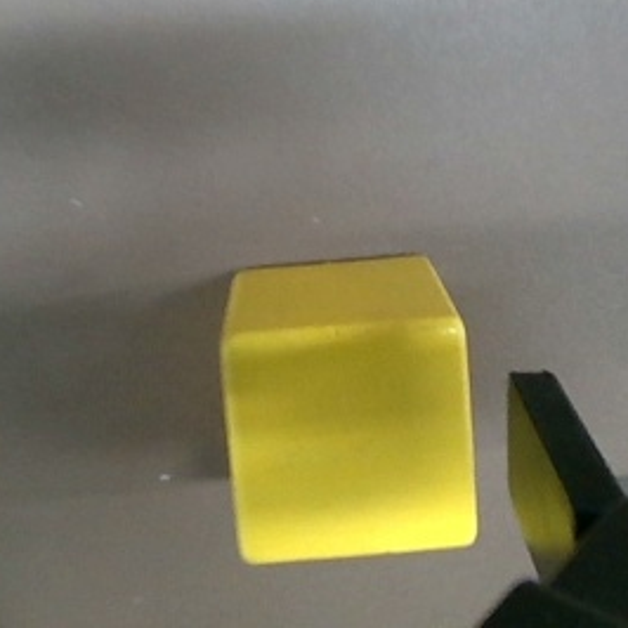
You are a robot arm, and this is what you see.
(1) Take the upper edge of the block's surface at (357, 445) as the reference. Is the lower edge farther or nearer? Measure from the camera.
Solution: Farther
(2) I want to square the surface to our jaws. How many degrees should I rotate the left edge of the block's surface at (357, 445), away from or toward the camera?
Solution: 0 degrees
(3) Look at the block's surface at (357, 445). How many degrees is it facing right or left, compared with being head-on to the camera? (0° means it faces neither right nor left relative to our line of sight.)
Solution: 4 degrees right
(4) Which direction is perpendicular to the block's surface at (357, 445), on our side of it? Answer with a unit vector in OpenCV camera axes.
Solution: [0.01, 0.29, -0.96]
